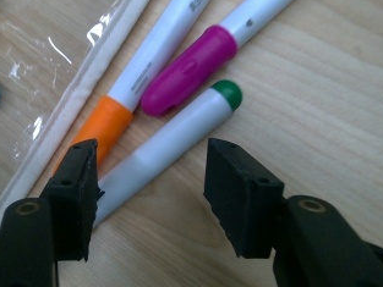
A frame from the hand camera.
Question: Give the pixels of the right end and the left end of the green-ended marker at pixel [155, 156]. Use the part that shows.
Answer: [224, 96] and [87, 213]

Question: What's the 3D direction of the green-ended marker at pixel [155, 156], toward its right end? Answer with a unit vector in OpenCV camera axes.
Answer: [0.74, -0.65, 0.14]

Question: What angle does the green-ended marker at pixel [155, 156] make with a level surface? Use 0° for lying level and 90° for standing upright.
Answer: 0°

